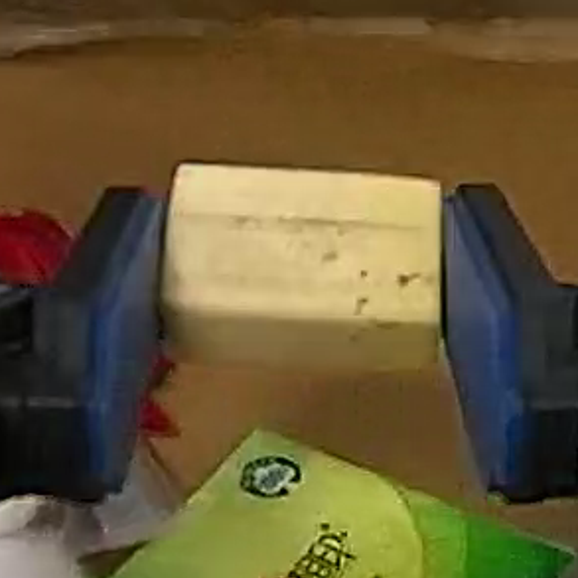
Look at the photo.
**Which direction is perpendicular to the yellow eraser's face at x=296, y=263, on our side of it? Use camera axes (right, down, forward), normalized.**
(-0.01, -0.49, -0.87)

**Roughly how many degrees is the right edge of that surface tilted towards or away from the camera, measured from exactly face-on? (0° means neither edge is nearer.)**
0 degrees

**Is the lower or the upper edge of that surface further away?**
upper

